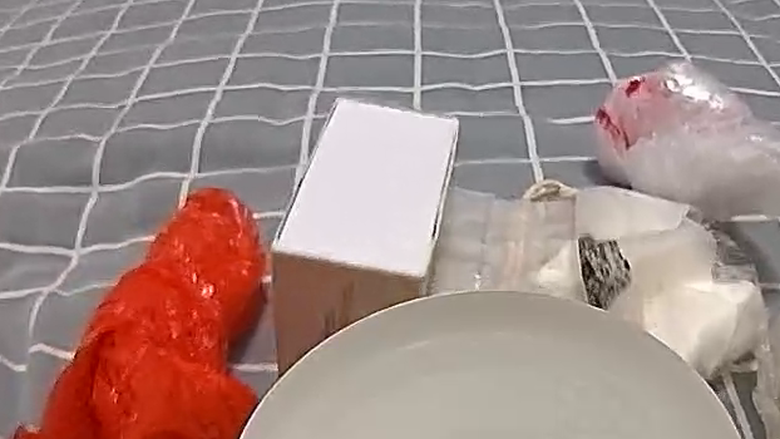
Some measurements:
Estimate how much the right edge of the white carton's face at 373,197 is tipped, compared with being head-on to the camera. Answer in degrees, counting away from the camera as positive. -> 7
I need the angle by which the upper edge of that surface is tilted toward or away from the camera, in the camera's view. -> away from the camera by 47 degrees
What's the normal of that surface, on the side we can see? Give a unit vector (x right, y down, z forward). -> (0.09, -0.72, -0.69)
